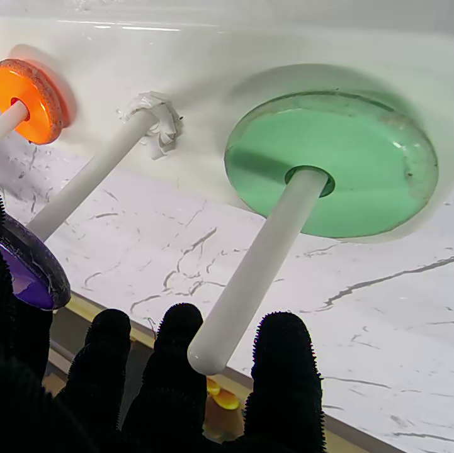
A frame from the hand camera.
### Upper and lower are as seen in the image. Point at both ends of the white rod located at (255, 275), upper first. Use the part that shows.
(317, 169) and (198, 372)

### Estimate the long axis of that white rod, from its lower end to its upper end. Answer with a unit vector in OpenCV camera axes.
[0.43, -0.71, 0.56]

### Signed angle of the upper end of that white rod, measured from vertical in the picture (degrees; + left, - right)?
-30

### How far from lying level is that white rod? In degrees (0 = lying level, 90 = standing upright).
88°

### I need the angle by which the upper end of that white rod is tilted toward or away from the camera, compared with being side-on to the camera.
32° away from the camera

